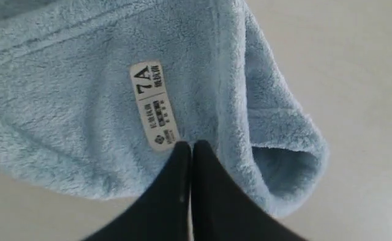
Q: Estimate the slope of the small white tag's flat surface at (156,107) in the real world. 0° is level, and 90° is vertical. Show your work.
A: Normal (right, down, forward): [0.14, 0.14, -0.98]
Up: [0.18, 0.18, -0.97]
Result: 4 deg
